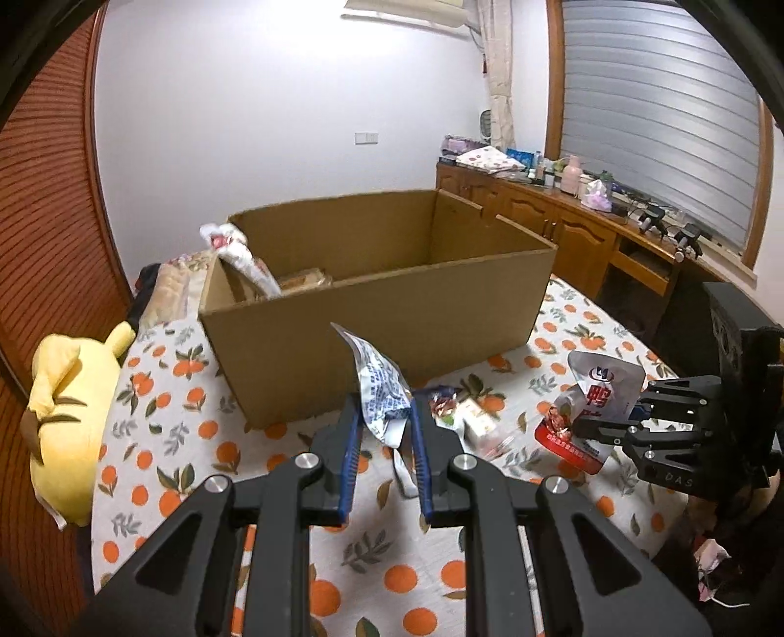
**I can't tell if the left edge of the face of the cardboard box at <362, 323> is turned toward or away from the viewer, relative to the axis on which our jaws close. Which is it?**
Toward

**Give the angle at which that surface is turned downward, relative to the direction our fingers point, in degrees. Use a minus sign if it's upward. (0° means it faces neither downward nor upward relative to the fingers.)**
24

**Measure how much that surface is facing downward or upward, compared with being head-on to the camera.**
Down by 38 degrees

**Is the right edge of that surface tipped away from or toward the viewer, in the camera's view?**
Away

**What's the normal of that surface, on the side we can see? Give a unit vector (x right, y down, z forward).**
x=0.40, y=0.57, z=-0.71

